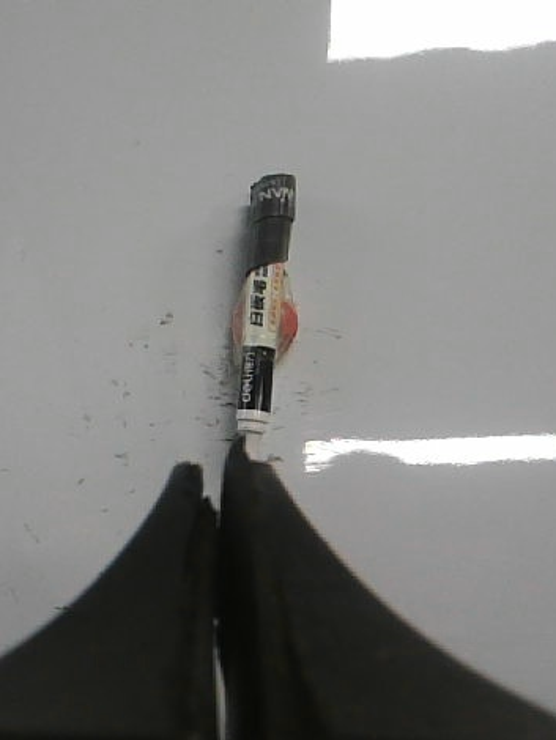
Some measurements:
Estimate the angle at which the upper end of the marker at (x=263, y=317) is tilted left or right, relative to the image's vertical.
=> 5 degrees right
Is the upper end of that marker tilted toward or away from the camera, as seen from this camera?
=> Away
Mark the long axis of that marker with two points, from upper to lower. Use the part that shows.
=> (x=277, y=174) and (x=250, y=457)
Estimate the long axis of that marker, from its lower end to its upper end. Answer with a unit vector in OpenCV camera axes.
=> [0.09, -0.99, 0.10]
